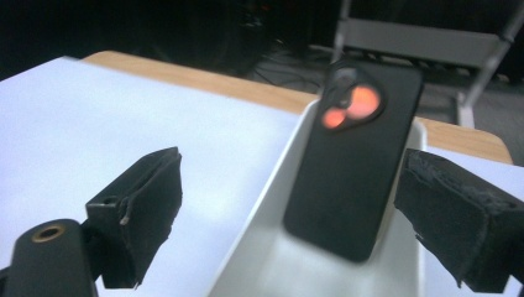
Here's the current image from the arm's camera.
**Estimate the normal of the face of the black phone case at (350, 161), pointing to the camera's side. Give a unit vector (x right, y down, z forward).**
(-0.38, -0.06, -0.92)

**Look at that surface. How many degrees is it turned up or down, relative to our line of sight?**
up by 1 degree

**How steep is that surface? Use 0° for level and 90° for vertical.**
48 degrees

